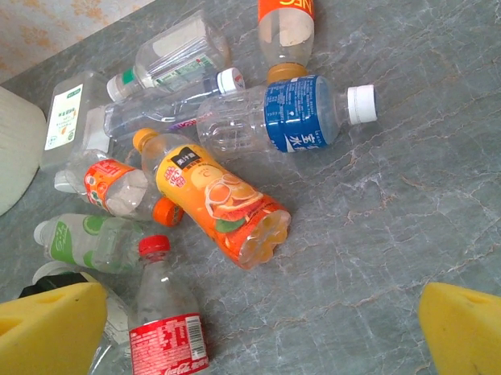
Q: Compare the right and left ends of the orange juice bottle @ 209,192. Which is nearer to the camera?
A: The right end
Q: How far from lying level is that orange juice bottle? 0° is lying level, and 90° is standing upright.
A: 0°
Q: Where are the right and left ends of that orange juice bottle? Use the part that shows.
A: 276,251 and 138,130
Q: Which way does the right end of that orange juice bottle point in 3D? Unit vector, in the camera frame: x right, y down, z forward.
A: (0.67, 0.52, -0.53)
